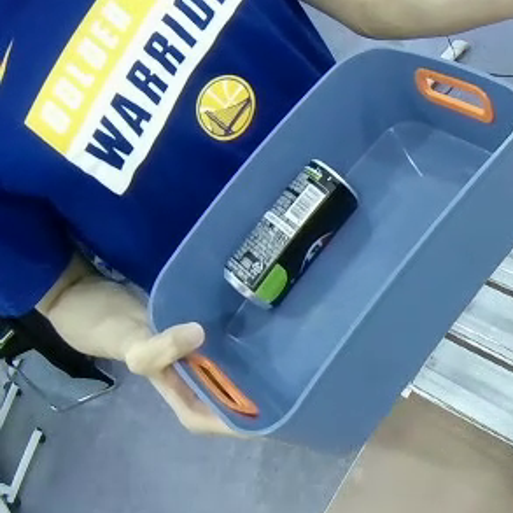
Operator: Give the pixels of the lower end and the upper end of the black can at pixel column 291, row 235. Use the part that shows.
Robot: column 244, row 295 and column 341, row 176
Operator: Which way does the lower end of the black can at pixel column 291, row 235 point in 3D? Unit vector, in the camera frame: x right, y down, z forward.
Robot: [-0.63, 0.78, 0.04]
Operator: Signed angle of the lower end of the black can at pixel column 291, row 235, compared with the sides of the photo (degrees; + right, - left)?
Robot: -39
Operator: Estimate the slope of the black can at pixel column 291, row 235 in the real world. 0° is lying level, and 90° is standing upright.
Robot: 0 degrees
